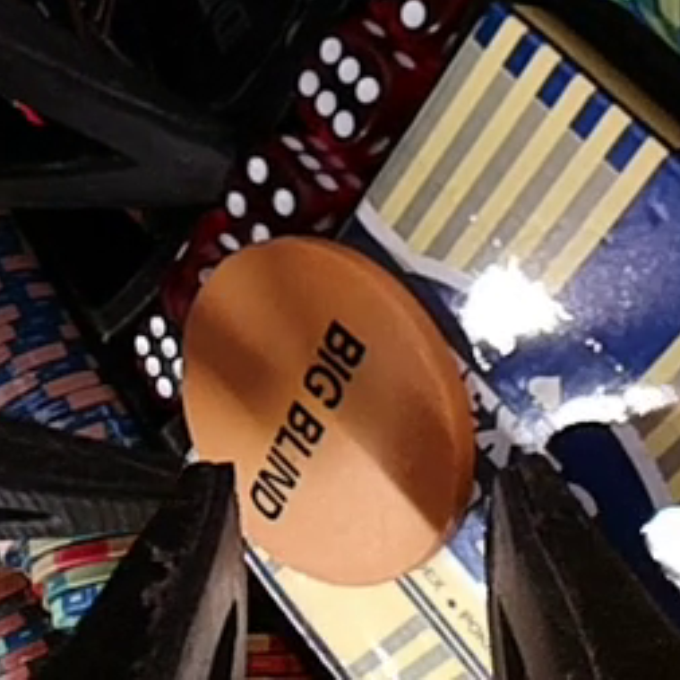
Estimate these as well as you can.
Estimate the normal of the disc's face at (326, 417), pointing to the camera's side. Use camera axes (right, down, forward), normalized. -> (-0.63, 0.23, -0.74)
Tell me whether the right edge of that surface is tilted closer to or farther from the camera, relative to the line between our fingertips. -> Closer
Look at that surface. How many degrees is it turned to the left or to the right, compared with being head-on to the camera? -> 42° left
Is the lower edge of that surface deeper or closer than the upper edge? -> Deeper
